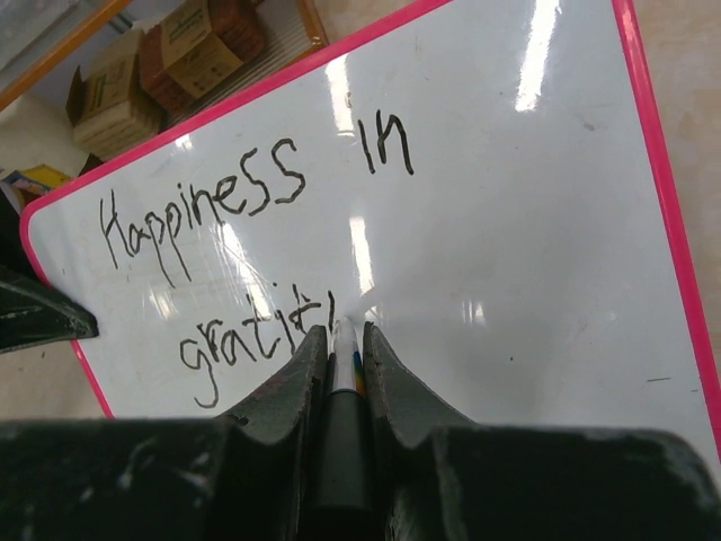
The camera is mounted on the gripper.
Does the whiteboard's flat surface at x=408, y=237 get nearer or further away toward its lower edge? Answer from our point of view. Further away.
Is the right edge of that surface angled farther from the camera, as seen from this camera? No.
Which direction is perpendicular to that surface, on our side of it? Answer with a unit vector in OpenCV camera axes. x=-0.33, y=0.24, z=-0.91
